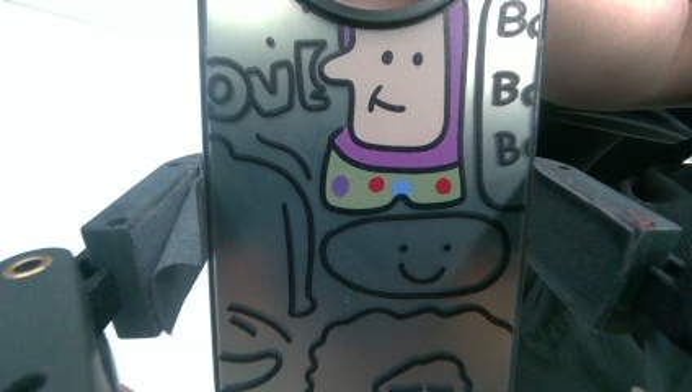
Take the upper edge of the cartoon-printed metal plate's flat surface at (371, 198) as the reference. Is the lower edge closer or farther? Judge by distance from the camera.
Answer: Farther.
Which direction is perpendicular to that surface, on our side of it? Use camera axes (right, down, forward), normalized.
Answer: (0.03, 0.20, -0.98)
